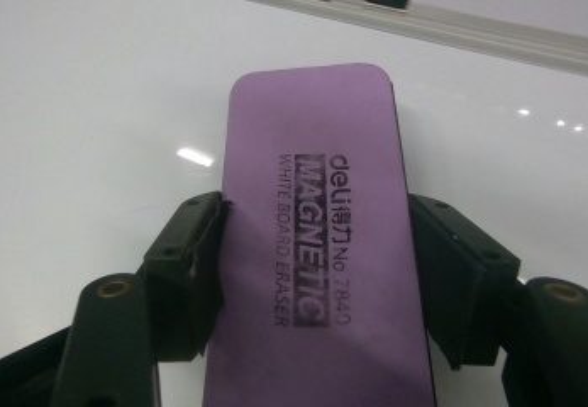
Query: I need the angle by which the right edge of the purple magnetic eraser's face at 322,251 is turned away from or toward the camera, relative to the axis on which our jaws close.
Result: Toward by 7 degrees.
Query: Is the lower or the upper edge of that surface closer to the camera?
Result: Lower.
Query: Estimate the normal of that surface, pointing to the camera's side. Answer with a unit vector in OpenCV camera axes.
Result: (-0.08, -0.36, -0.93)
